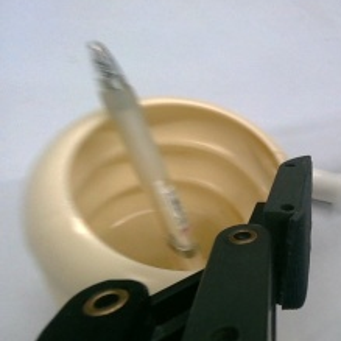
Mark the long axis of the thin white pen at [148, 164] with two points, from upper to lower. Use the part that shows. [93, 42] and [196, 269]
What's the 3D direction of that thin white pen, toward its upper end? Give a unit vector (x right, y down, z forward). x=-0.33, y=-0.86, z=-0.39
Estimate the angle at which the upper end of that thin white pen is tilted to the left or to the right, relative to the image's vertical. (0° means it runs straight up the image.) left by 24 deg
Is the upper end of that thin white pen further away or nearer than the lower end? nearer
